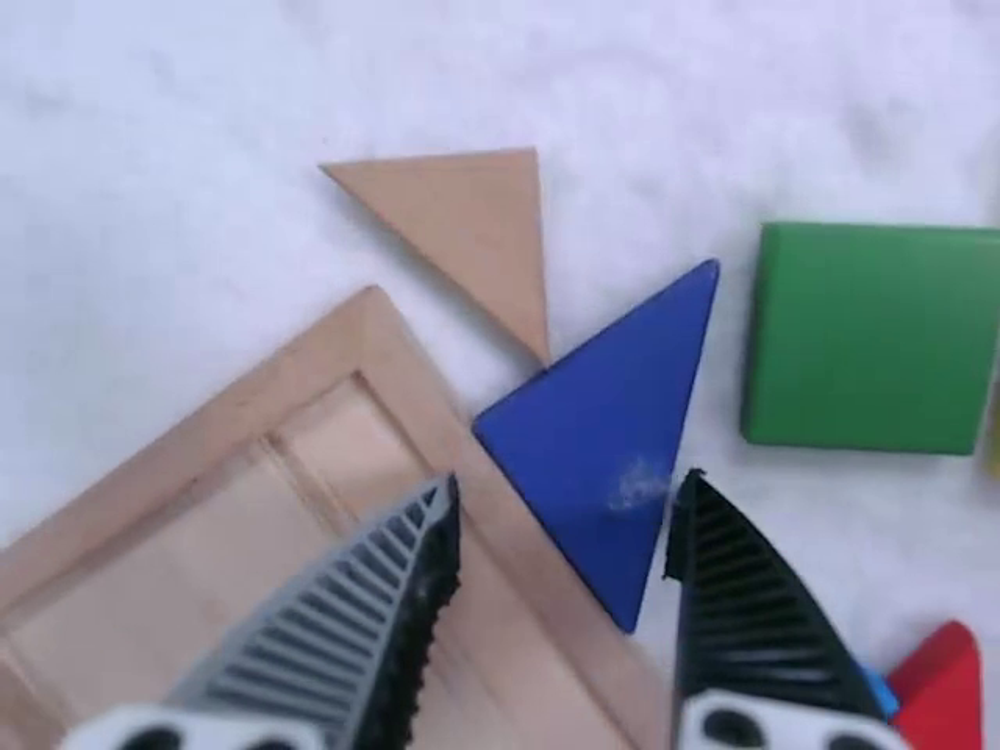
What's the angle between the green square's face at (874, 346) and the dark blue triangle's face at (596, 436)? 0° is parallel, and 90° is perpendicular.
1°
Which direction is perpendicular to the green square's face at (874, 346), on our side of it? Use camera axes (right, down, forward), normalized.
(-0.17, 0.14, -0.97)
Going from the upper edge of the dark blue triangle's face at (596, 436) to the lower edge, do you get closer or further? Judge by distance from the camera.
further
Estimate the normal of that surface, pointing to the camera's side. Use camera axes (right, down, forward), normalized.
(-0.18, 0.15, -0.97)
